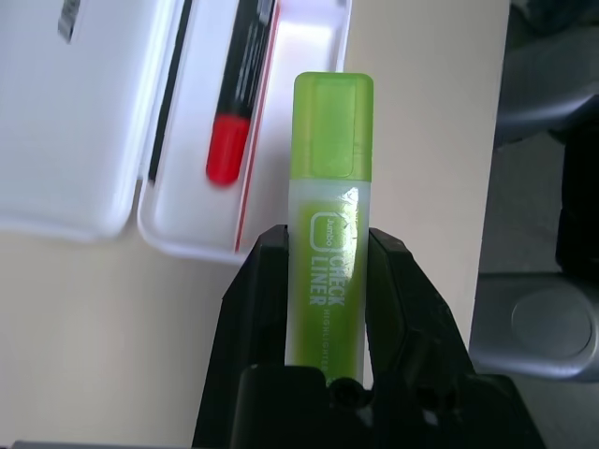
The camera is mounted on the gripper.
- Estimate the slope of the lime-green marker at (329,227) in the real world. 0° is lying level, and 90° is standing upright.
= 5°
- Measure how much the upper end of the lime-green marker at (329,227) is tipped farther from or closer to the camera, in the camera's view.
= 2° farther from the camera
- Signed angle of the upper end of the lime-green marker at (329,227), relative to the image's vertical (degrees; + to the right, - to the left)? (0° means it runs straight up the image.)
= 3
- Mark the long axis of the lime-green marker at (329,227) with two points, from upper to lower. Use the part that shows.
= (336,73) and (322,380)
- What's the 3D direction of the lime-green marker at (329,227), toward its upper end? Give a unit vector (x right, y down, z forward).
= (0.05, -1.00, 0.04)
